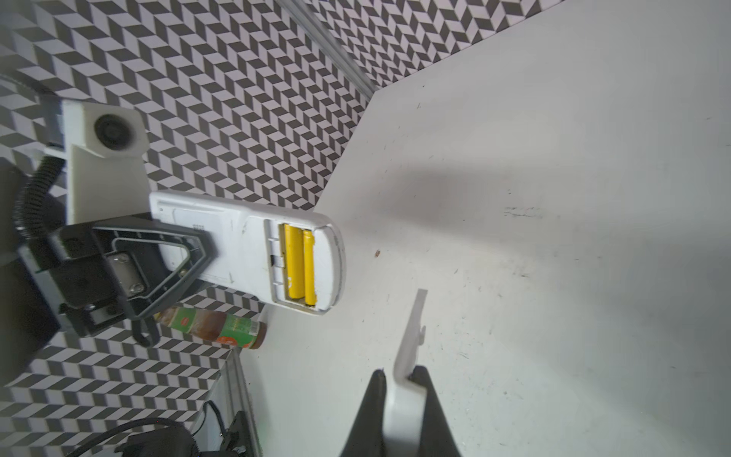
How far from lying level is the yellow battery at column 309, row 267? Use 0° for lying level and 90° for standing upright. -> 32 degrees.
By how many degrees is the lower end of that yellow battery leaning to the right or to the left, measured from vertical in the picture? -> Right by 1 degree.
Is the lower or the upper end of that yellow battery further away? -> Lower.
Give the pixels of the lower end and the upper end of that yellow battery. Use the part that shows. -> column 310, row 305 and column 308, row 230
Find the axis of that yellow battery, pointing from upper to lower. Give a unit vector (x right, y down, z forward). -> (-0.04, 0.98, 0.22)
